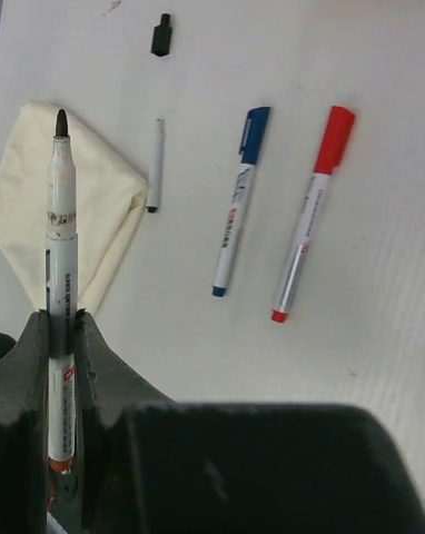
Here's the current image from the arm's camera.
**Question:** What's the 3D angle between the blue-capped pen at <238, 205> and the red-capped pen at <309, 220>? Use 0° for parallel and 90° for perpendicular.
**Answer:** 5 degrees

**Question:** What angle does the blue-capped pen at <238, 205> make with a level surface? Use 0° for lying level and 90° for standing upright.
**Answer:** 0 degrees

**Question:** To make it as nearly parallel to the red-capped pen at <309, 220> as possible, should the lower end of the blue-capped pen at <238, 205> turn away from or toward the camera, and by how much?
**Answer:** turn it 3 degrees away from the camera

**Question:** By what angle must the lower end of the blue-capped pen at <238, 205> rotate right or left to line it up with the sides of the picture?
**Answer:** turn it 12 degrees right

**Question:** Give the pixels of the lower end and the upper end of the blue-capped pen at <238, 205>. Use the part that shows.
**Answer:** <218, 296> and <260, 106>

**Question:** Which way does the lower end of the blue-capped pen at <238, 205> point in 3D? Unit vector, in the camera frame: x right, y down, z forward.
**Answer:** [-0.20, 0.98, 0.07]

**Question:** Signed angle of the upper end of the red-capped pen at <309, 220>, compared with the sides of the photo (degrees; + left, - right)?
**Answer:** -18

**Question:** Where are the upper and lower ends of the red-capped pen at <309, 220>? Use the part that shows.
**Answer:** <345, 107> and <275, 321>

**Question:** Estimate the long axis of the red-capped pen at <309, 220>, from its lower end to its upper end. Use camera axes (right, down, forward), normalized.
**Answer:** [0.27, -0.96, -0.12]

